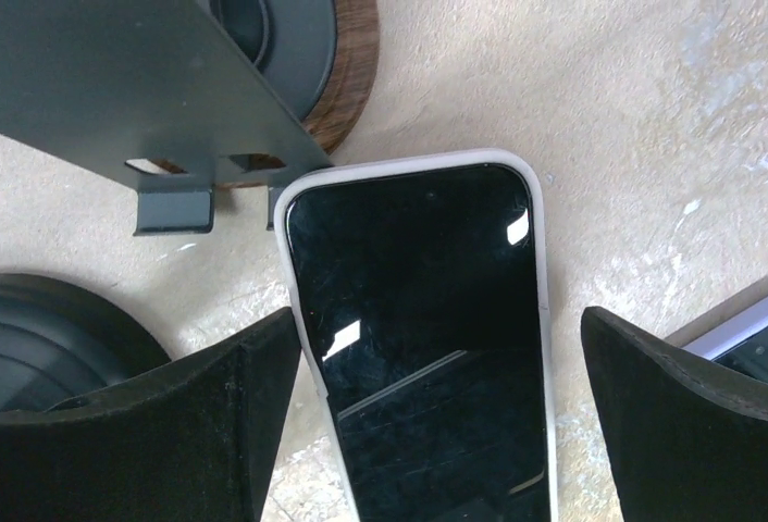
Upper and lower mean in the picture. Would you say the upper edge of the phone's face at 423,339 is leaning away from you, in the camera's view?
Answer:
No
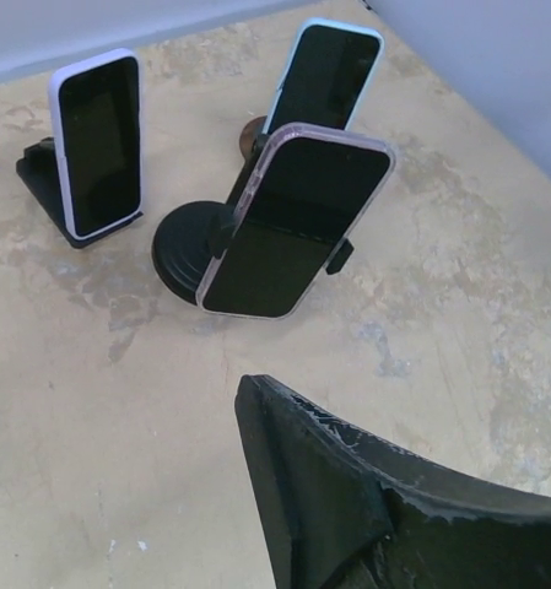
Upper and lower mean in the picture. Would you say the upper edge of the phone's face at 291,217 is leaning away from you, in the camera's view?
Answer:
No
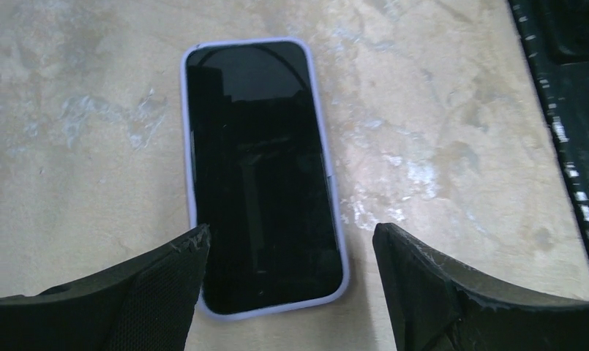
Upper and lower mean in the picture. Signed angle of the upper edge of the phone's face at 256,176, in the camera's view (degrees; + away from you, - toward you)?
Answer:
16
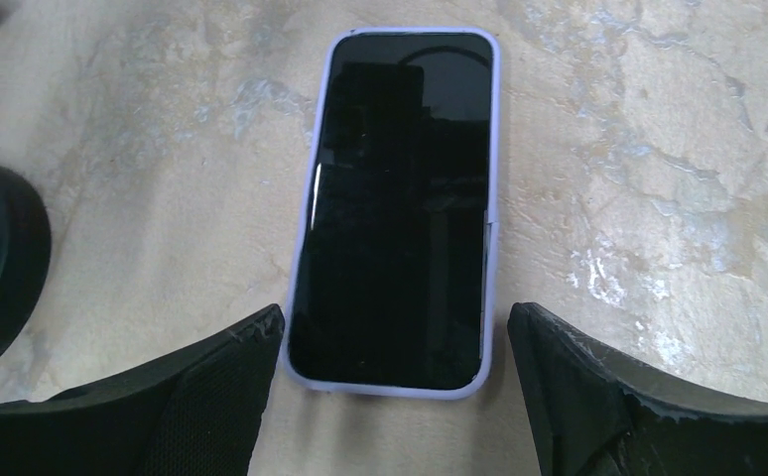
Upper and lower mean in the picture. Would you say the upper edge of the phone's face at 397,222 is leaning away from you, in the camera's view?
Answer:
Yes
